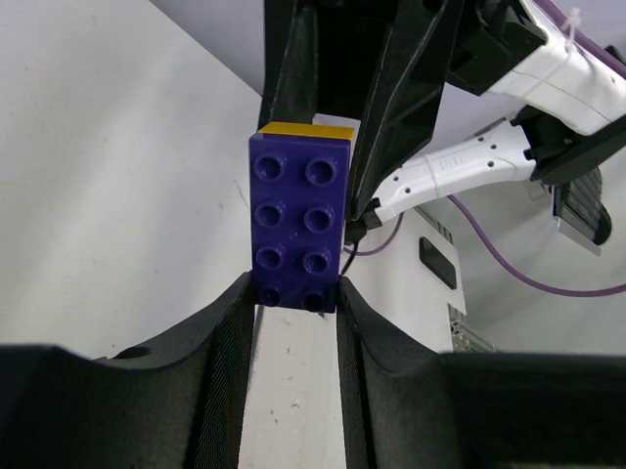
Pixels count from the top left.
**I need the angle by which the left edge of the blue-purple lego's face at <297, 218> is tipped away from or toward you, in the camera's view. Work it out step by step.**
Normal (right, down, forward): (-0.09, 0.40, -0.91)
Result: 8 degrees away from me

